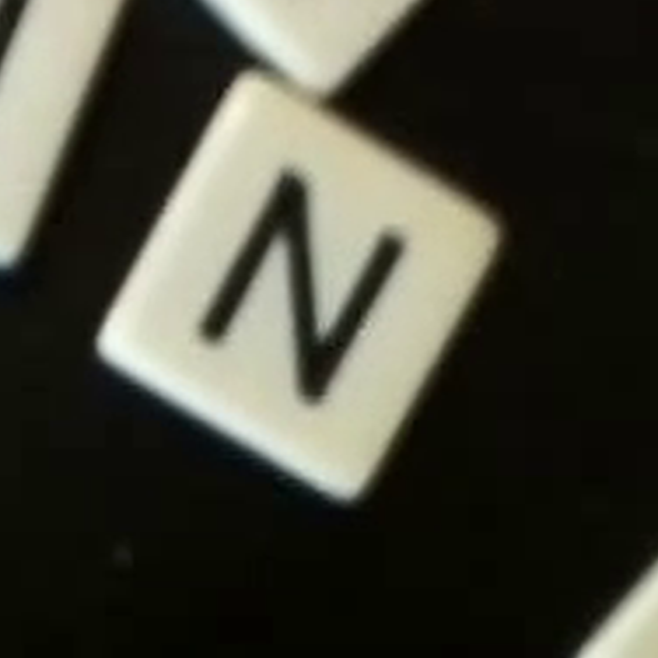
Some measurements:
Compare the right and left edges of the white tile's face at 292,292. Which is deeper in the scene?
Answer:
Right.
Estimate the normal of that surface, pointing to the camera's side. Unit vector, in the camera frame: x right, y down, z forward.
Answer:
x=0.19, y=-0.11, z=-0.98
